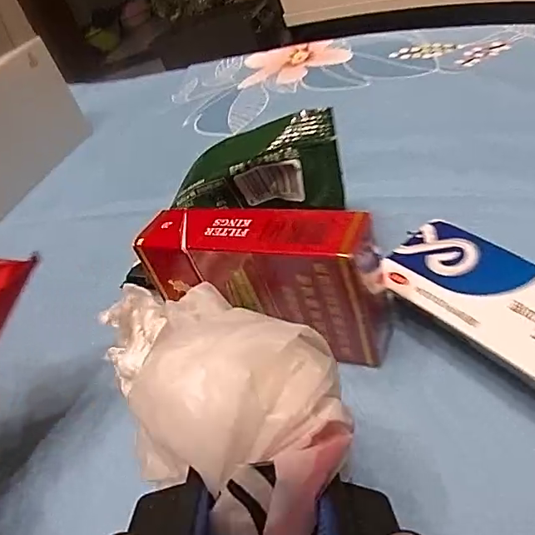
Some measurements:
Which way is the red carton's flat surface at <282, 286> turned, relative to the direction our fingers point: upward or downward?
down
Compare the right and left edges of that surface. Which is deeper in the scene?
the left edge
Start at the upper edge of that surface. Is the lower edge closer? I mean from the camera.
no
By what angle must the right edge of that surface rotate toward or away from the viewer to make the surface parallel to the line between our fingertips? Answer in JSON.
{"turn": "away", "degrees": 22}
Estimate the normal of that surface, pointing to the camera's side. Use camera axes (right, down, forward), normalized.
[-0.38, 0.67, -0.64]
